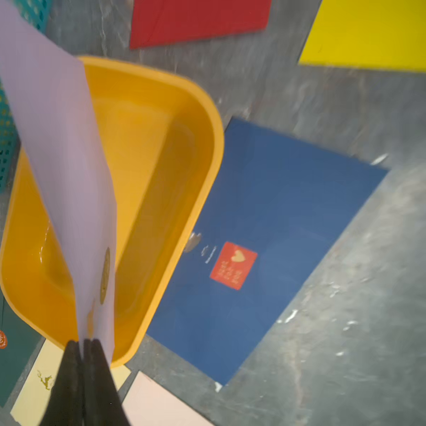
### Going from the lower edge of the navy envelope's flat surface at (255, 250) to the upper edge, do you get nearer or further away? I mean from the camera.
nearer

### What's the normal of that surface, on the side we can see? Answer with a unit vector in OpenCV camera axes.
[0.07, 0.14, -0.99]

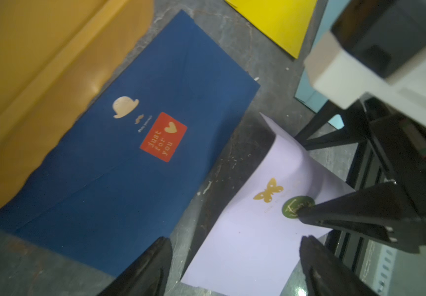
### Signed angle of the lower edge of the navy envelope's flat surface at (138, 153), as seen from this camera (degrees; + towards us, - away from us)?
3

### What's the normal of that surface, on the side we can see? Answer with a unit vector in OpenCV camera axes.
[0.25, -0.08, -0.96]

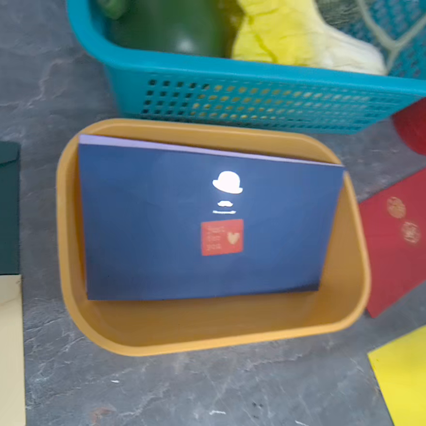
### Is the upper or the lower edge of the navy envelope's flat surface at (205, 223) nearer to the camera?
upper

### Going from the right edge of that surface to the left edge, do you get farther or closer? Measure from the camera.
closer

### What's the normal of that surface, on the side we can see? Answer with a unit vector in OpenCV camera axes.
[0.30, 0.17, -0.94]

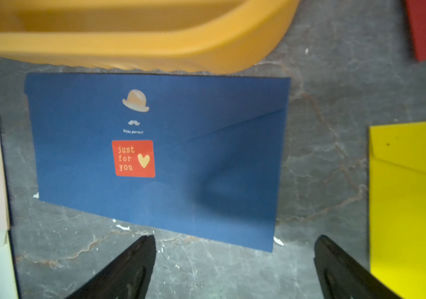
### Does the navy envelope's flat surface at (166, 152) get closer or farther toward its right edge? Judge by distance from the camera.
closer

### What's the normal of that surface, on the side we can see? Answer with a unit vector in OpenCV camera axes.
[-0.33, 0.13, -0.93]

